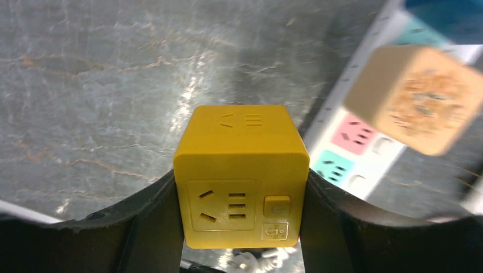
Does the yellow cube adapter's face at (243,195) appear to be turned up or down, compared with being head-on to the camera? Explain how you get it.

Normal (right, down, forward): (0.00, 0.42, -0.91)
Result: Down

